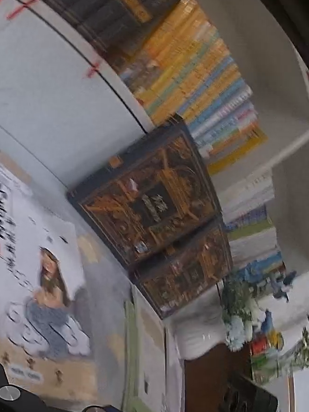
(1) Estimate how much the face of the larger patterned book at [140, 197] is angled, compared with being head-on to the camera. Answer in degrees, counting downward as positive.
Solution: 33
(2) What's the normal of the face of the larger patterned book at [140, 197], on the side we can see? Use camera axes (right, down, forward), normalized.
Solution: (0.31, 0.55, -0.77)
